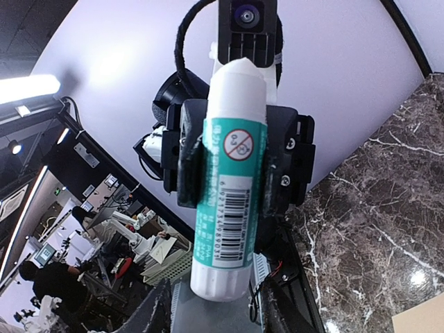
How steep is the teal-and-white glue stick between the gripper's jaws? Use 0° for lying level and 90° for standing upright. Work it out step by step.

Ends: upper (243,58); lower (215,301)
Axis, lower to upper (right, down, forward): x=0.10, y=-0.99, z=-0.11
Up: x=-0.68, y=-0.68, z=-0.27
Result: 39 degrees.

